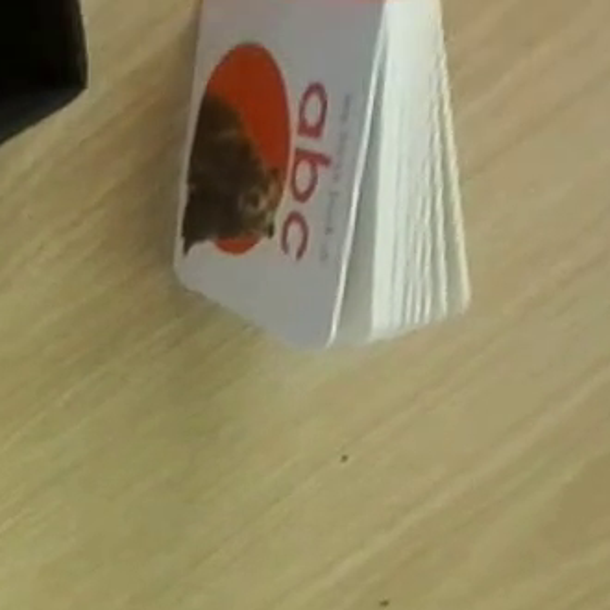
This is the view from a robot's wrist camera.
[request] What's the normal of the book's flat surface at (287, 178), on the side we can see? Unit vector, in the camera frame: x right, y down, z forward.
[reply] (-0.87, 0.07, -0.48)
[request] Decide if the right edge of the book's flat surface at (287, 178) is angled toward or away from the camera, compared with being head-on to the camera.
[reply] toward the camera
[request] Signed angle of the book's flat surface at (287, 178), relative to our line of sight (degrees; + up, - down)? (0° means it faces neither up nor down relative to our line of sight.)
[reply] -6
